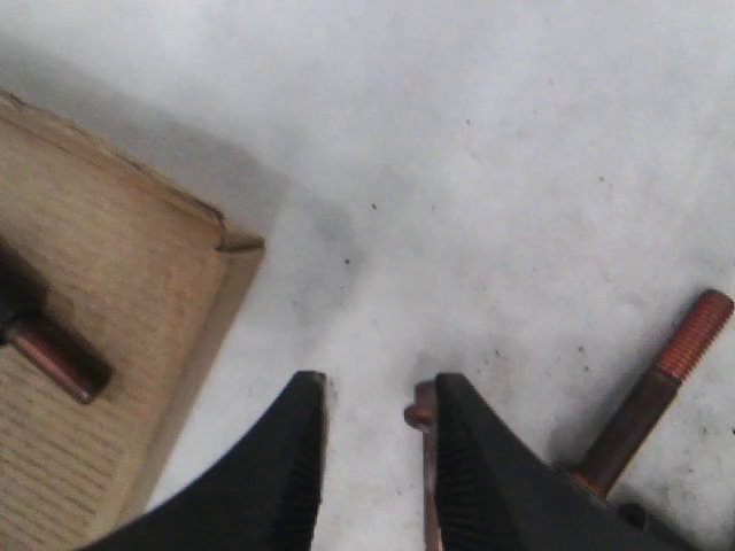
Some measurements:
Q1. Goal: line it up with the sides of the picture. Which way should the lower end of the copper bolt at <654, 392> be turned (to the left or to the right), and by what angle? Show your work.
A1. Ends: lower <587, 487>; upper <723, 294>
Result: turn it 35 degrees right

